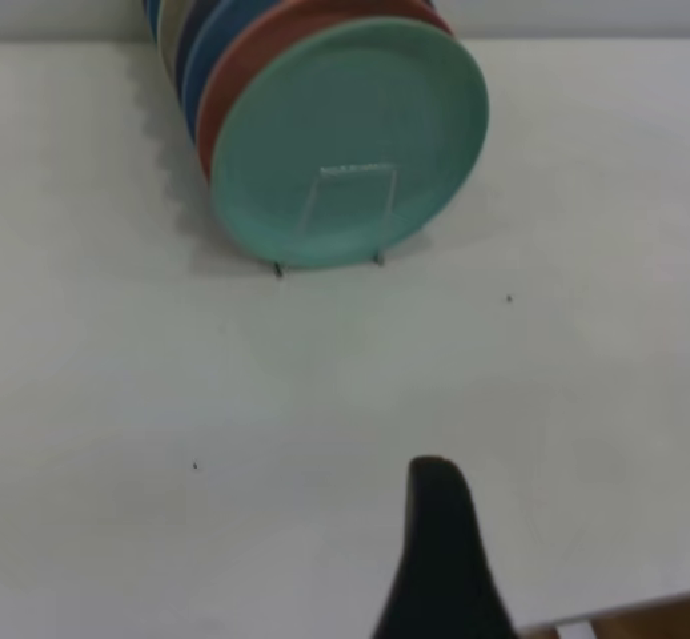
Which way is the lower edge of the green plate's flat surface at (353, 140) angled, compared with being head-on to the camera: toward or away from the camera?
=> away from the camera
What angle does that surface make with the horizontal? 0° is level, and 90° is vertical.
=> 85 degrees
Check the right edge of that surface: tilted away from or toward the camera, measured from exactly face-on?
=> away from the camera
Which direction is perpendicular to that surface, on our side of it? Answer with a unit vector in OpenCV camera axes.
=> [0.30, 0.74, -0.60]
